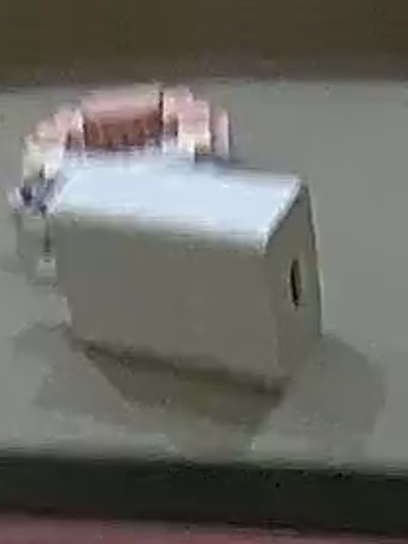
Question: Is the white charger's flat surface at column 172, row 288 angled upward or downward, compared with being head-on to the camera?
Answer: Down.

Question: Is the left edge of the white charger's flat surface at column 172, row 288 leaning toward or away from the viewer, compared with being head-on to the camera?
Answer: Away.

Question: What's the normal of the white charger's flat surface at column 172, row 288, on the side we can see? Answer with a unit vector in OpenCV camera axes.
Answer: x=-0.41, y=0.57, z=-0.71

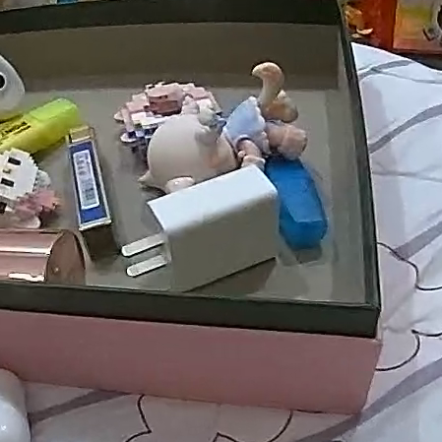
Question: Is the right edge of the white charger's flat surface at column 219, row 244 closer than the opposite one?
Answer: No.

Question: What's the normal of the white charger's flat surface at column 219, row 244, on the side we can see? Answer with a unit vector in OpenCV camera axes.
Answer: x=0.44, y=0.59, z=-0.68

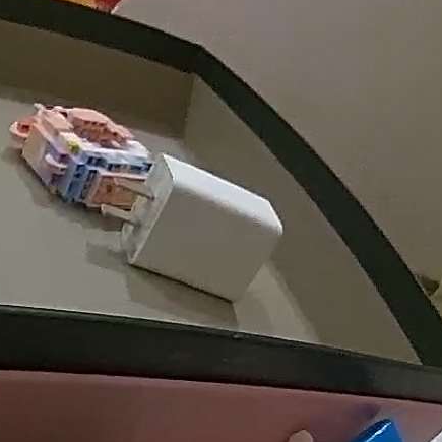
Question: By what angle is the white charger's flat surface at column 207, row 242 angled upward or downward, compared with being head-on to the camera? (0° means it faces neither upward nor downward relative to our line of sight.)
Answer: Down by 37 degrees.

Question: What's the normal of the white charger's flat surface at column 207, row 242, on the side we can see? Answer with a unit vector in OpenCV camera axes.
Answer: x=0.27, y=0.55, z=-0.79

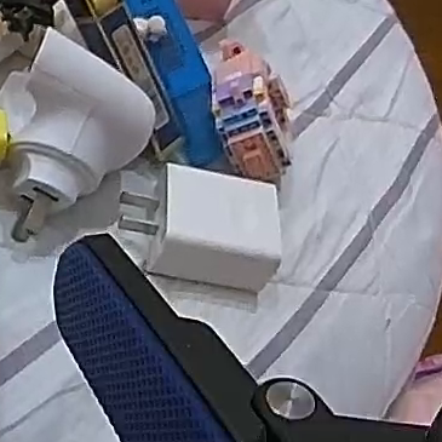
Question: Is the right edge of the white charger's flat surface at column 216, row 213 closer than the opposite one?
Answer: No.

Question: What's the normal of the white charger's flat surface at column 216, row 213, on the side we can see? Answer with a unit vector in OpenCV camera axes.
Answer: x=0.39, y=-0.58, z=-0.71

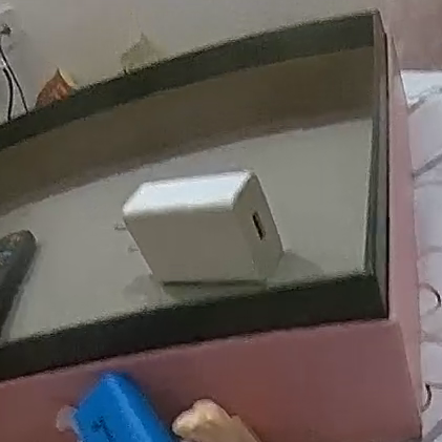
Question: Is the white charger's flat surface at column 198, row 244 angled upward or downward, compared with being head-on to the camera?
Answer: Down.

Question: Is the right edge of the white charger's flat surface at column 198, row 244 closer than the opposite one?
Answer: Yes.

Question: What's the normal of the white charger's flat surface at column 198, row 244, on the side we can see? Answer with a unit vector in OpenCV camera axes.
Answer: x=-0.38, y=0.58, z=-0.72

